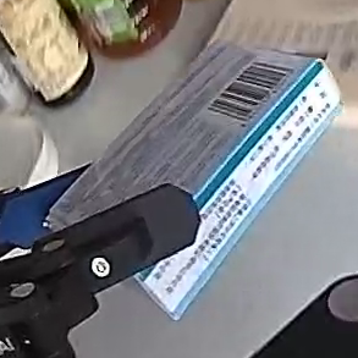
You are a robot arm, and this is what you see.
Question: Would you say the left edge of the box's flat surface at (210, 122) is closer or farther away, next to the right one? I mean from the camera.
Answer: Farther away.

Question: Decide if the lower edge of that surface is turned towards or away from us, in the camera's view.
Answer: Towards us.

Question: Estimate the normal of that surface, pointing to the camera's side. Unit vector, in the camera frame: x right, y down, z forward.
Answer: (-0.49, -0.70, -0.52)

